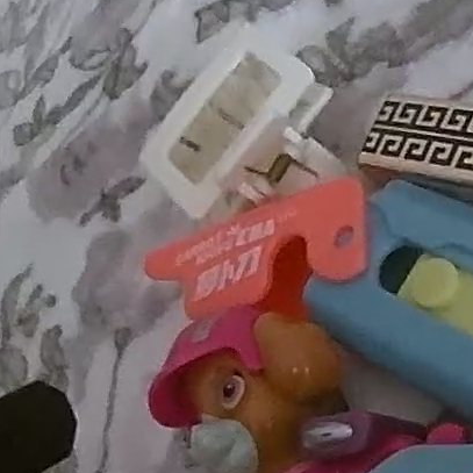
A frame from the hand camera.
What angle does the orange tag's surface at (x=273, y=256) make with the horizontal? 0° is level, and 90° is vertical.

12 degrees

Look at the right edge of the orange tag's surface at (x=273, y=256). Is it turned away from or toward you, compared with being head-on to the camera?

toward

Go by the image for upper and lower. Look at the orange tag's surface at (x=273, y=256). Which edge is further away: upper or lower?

upper

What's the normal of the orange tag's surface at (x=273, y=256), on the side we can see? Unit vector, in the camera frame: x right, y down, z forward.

(-0.59, -0.56, -0.58)

